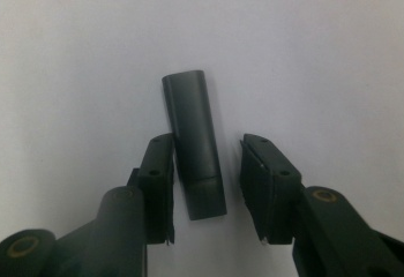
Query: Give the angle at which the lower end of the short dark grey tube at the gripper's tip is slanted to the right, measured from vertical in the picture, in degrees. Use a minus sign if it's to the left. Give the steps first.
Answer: Ends: lower 207,217; upper 184,72
Result: 9
